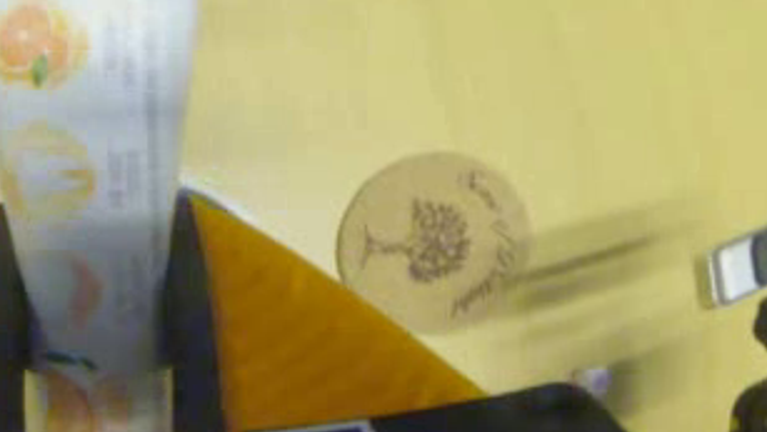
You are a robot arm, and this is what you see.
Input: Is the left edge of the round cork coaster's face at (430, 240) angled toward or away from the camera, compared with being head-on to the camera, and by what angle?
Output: Toward by 23°
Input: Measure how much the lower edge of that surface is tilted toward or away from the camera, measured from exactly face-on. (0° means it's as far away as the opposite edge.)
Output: Toward by 6°
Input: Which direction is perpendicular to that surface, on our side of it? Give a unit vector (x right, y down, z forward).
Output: [0.33, -0.12, -0.94]
